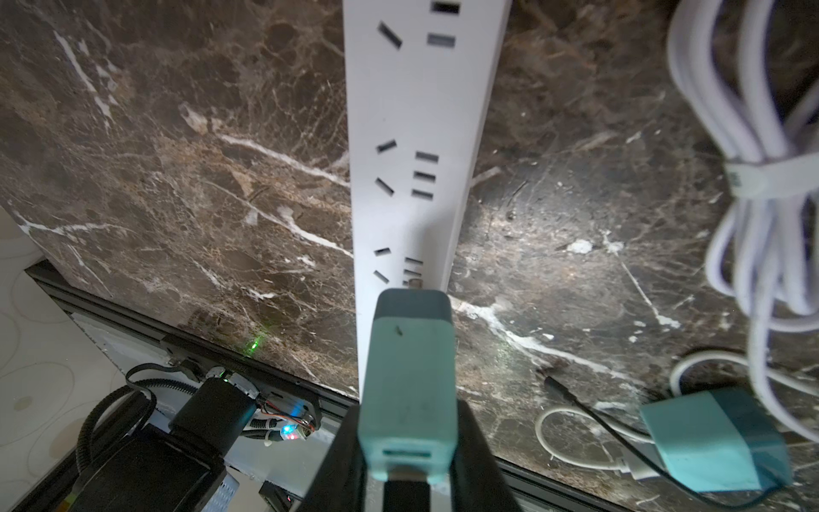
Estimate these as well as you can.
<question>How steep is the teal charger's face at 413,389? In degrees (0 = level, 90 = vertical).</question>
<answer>80 degrees</answer>
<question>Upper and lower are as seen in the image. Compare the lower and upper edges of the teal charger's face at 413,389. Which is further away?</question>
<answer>upper</answer>
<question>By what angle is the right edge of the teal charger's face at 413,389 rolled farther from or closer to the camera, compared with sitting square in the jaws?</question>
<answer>0 degrees</answer>
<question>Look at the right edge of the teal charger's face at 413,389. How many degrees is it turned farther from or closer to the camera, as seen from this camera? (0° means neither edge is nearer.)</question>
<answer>farther by 1 degree</answer>
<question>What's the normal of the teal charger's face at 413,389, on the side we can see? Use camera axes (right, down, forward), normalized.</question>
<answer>x=0.01, y=-0.66, z=-0.75</answer>
